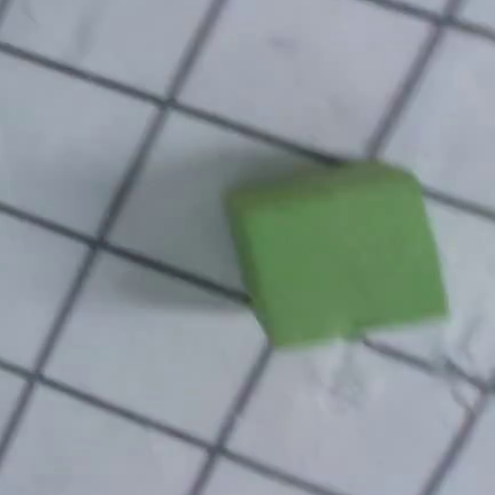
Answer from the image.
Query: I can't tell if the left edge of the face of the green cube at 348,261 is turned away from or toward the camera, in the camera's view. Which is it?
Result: Toward.
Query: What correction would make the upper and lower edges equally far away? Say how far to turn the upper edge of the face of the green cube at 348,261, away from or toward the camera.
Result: Turn it 10 degrees away from the camera.
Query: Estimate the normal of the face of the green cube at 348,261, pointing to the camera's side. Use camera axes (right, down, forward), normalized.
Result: [0.15, 0.17, -0.97]
